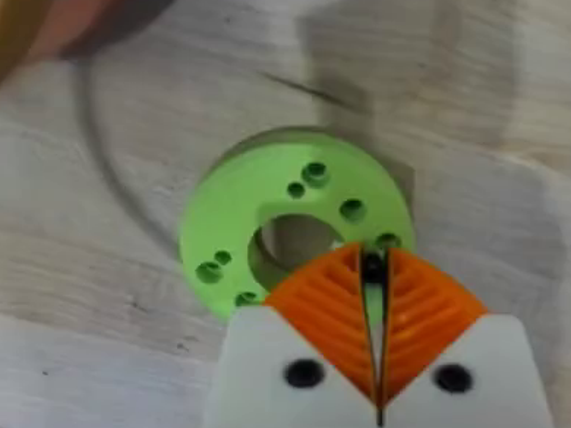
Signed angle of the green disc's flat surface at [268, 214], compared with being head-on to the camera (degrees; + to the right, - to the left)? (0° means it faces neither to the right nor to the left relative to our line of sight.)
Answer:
-7
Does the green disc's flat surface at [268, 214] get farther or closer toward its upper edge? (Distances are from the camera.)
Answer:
closer
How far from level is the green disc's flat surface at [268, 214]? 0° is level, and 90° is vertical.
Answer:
1°
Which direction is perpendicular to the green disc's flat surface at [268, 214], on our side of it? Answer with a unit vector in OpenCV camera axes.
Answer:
[-0.08, 0.44, -0.90]
